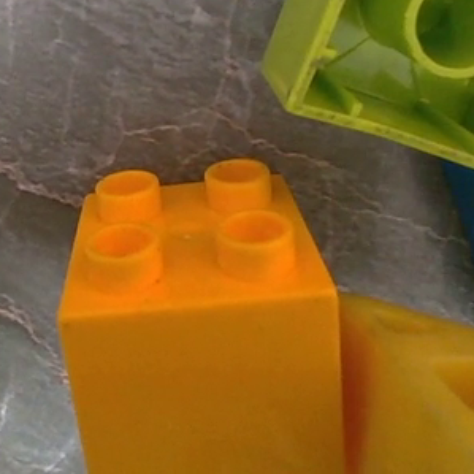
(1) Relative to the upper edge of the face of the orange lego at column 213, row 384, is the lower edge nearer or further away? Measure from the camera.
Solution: Further away.
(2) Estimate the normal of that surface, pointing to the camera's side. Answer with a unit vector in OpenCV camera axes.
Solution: (0.13, 0.49, -0.86)
